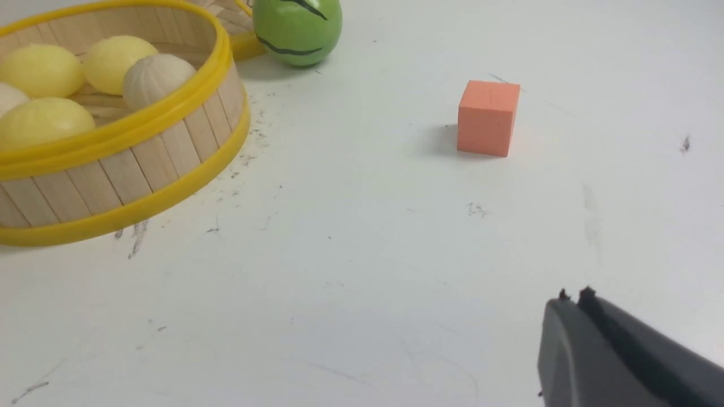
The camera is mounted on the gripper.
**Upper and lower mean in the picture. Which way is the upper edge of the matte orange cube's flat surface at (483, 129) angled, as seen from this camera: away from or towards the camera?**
towards

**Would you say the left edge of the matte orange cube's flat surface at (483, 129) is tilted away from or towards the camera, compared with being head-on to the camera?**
away

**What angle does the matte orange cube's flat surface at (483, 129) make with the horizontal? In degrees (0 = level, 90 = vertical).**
90°

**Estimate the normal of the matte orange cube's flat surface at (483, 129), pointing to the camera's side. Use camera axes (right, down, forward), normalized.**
x=-0.35, y=0.66, z=-0.67

